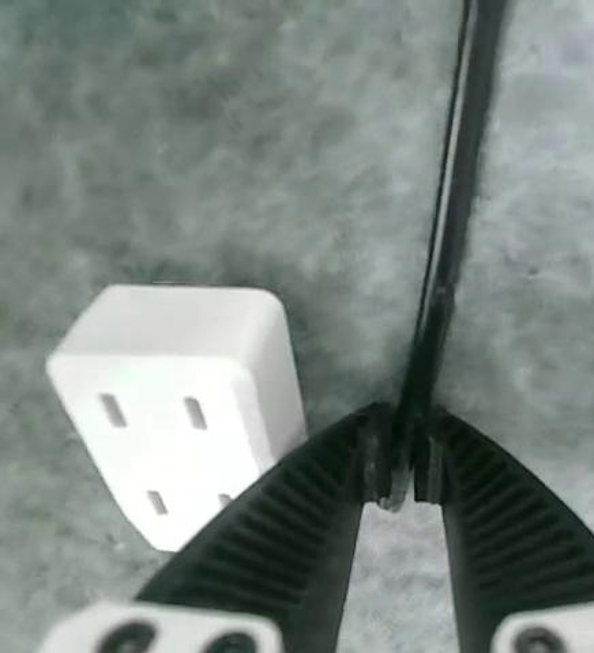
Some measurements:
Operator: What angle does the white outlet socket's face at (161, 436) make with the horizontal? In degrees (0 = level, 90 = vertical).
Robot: 4°.
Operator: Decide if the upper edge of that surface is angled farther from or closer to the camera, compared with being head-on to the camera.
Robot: Closer.
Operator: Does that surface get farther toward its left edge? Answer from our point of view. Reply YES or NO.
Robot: YES
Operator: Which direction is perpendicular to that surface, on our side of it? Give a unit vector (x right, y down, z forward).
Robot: [-0.23, 0.56, -0.79]
